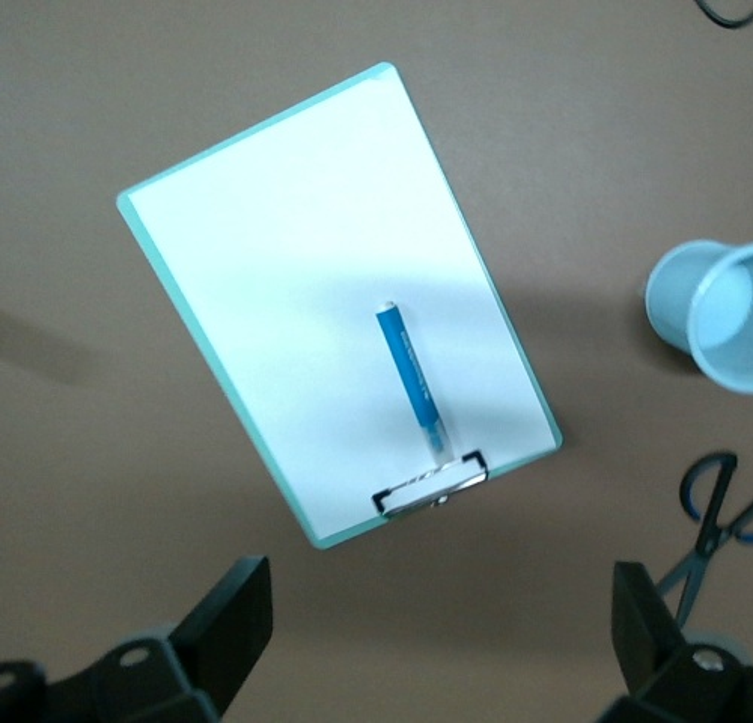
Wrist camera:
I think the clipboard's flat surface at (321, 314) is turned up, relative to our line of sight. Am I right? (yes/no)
no
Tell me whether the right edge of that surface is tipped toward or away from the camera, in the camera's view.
toward
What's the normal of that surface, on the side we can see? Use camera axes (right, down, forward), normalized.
[-0.17, 0.22, -0.96]
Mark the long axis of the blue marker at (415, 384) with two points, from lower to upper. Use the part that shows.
(446, 462) and (383, 305)
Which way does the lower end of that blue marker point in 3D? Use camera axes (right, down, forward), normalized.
[0.37, 0.90, 0.23]
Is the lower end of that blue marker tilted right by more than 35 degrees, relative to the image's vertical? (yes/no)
no
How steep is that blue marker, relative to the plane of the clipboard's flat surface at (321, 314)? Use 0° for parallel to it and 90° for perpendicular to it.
5 degrees
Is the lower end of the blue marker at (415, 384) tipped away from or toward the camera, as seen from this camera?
away
